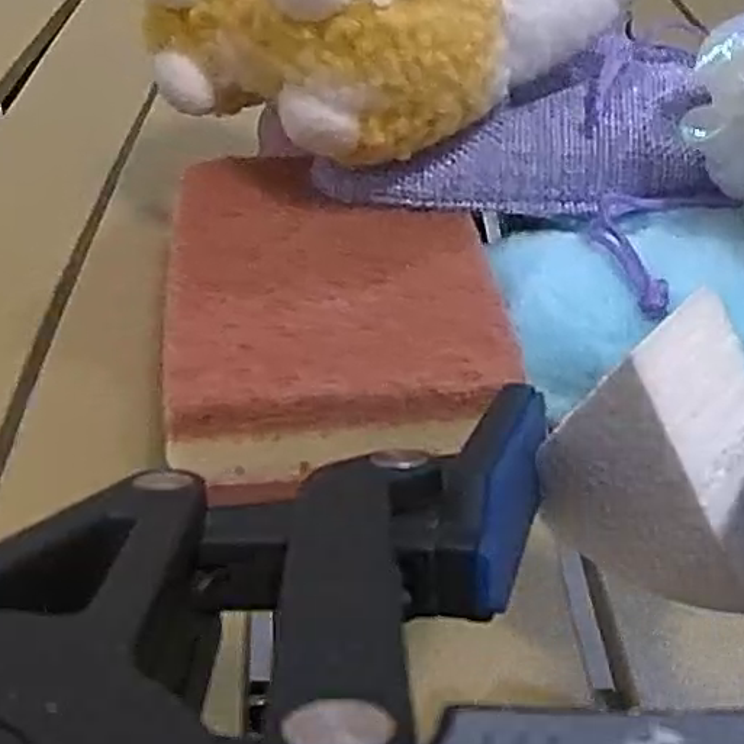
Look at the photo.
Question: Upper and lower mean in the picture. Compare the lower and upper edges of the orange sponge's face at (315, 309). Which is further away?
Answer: upper

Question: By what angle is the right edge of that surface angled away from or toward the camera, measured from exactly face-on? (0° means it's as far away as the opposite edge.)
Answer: 3° toward

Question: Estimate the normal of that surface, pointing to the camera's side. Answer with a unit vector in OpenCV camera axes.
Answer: [-0.01, -0.77, -0.63]

